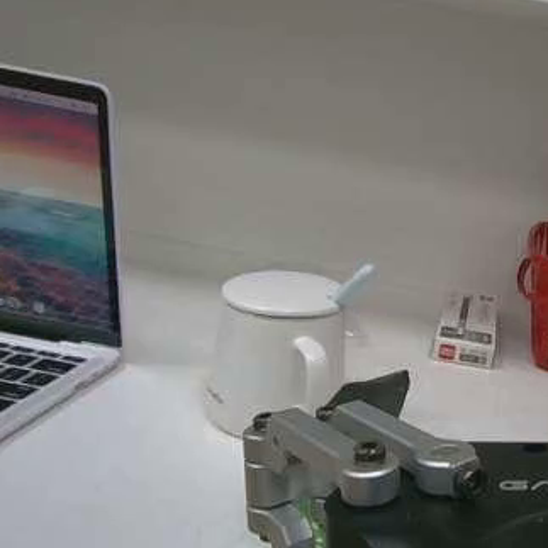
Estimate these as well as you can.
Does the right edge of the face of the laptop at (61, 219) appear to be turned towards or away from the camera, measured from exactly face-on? Towards the camera.
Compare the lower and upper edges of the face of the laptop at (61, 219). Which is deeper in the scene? The lower edge.
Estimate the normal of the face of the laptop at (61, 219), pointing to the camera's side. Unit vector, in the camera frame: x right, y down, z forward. [-0.38, 0.42, -0.82]
